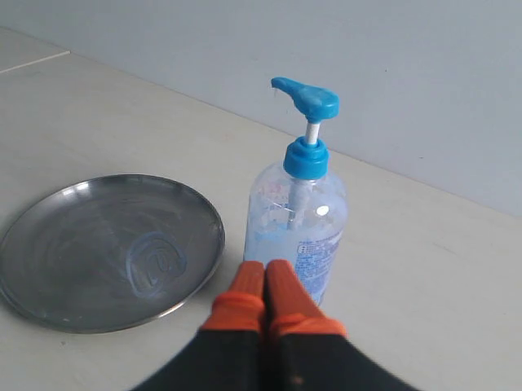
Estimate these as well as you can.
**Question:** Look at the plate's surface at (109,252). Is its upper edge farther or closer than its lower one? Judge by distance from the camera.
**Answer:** Farther

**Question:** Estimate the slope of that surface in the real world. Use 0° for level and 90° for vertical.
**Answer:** 1°

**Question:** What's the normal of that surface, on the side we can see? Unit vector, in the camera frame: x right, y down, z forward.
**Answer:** (0.10, -0.76, -0.64)

